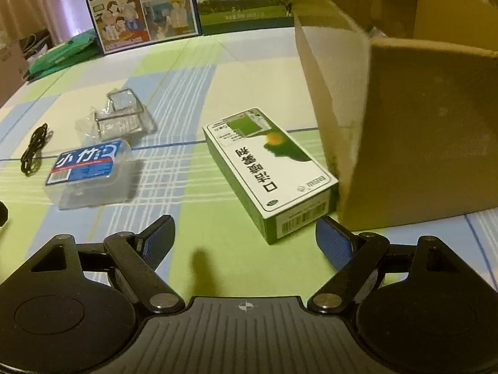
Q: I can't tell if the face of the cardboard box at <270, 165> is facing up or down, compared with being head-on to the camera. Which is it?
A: Up.
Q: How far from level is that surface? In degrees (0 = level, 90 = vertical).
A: 2 degrees.
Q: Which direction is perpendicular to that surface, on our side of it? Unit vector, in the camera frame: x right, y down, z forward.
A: (-0.13, -0.66, -0.74)
